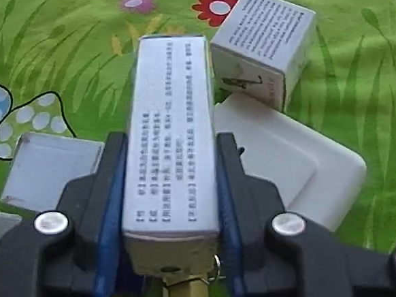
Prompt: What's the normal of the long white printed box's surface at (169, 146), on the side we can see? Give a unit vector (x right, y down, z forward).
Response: [0.06, -0.58, -0.81]

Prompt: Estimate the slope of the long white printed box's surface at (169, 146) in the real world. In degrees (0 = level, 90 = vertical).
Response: 18°.

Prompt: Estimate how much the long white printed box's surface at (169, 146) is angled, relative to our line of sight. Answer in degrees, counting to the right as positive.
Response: 1

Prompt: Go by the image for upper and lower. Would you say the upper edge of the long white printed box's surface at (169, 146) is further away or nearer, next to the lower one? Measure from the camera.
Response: Further away.

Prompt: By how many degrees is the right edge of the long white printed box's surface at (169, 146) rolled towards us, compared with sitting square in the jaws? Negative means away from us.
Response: -1

